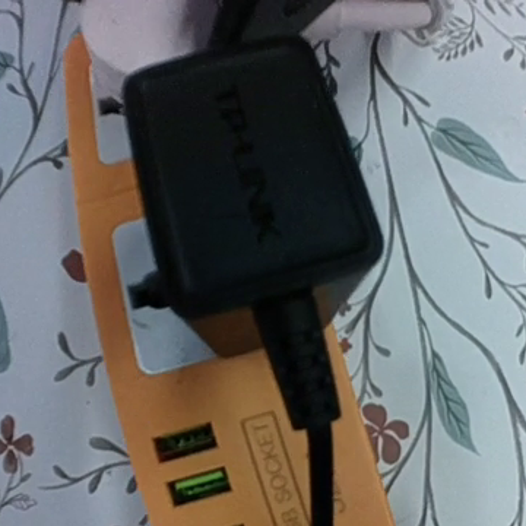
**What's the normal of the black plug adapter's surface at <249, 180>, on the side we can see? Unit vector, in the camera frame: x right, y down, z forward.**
[-0.02, -0.27, -0.96]

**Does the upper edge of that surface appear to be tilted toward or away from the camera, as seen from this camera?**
Away

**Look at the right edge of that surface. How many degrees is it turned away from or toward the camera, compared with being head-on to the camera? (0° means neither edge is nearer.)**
3° toward

